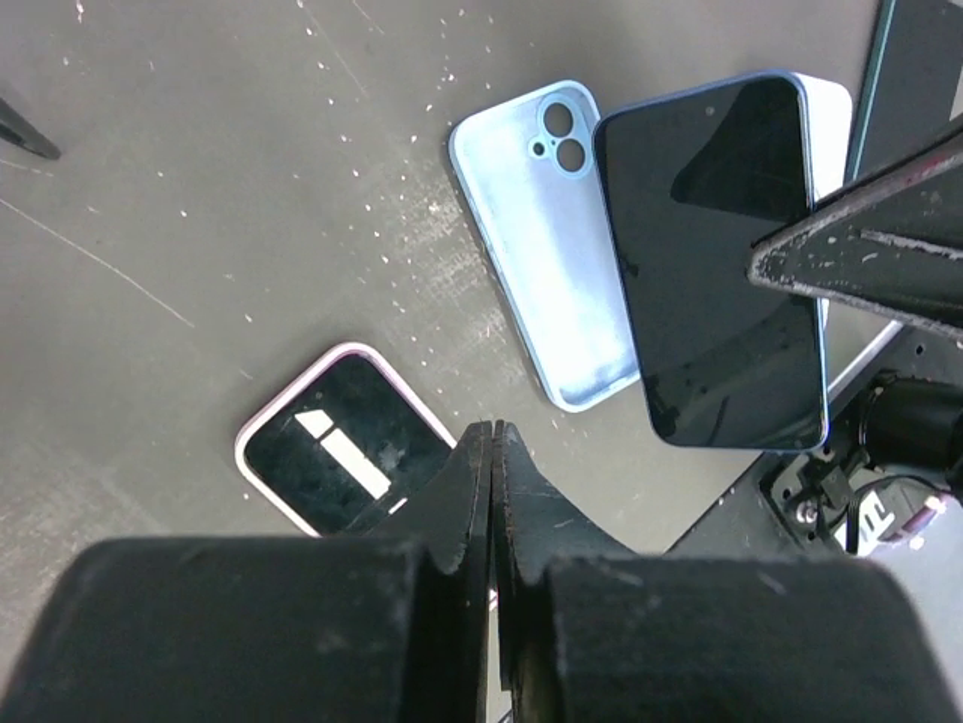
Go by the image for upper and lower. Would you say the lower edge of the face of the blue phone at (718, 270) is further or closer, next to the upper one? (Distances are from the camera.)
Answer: further
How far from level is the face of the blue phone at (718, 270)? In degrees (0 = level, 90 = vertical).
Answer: 55°
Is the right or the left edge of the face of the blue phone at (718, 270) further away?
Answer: the left edge
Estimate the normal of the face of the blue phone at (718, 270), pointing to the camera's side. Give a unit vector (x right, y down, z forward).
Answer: x=-0.50, y=0.46, z=-0.74
